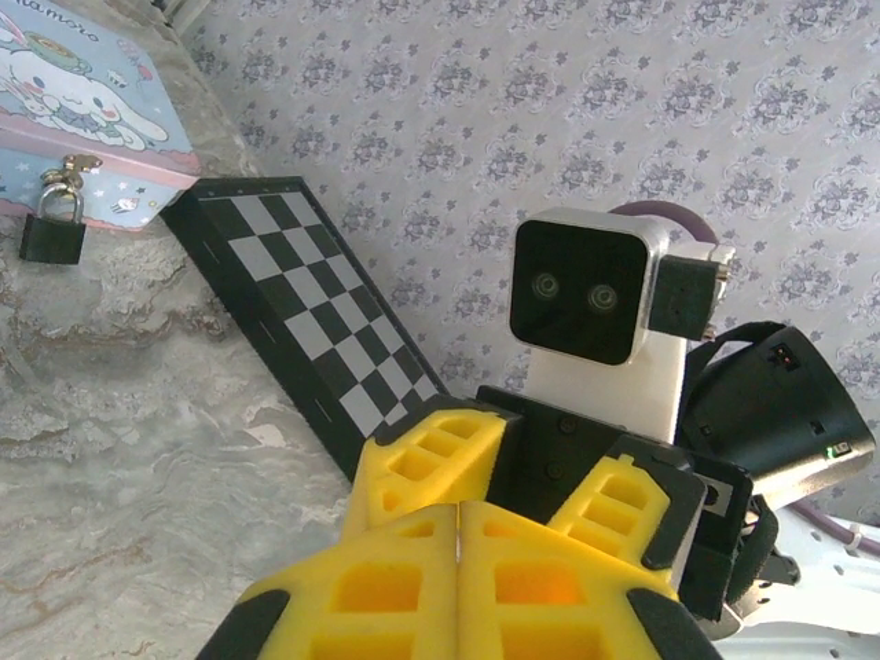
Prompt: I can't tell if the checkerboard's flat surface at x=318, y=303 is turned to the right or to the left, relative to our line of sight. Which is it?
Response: right

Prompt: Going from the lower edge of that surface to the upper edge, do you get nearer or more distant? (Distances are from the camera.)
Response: more distant

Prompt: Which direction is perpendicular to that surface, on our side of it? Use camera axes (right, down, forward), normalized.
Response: (0.78, -0.50, -0.39)

